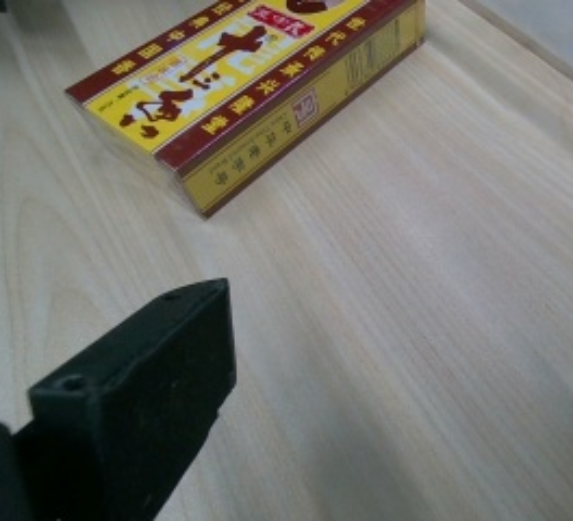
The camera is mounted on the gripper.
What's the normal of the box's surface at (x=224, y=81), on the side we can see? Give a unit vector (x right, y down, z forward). x=-0.22, y=-0.52, z=-0.83
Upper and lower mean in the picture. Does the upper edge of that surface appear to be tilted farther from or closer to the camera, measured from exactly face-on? Farther.
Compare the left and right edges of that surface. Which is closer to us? Right.
